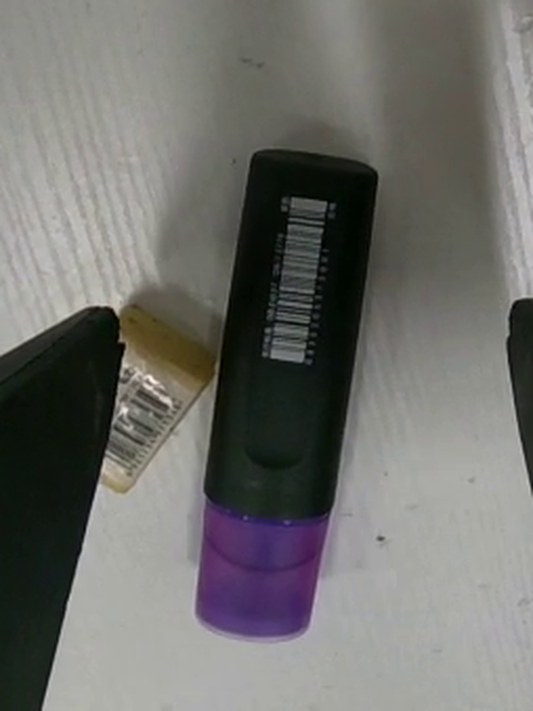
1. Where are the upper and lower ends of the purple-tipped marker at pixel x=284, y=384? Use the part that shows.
x=314, y=154 and x=251, y=639
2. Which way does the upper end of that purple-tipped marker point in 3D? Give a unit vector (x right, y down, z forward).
[0.10, -0.89, -0.43]
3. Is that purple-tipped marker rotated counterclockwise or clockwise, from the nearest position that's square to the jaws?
clockwise
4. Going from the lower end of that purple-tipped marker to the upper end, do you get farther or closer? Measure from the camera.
closer
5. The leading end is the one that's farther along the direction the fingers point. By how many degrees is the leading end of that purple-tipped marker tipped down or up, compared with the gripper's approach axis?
up by 56 degrees
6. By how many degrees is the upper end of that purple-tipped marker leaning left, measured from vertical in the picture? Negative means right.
-7
